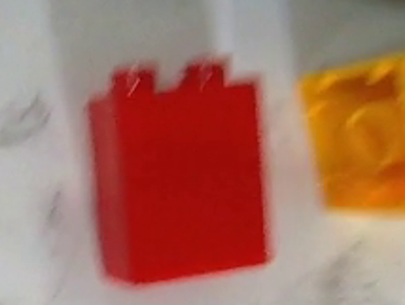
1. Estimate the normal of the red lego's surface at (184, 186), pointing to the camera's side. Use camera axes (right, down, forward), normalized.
[0.47, -0.02, -0.88]
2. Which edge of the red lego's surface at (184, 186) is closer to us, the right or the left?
Left.
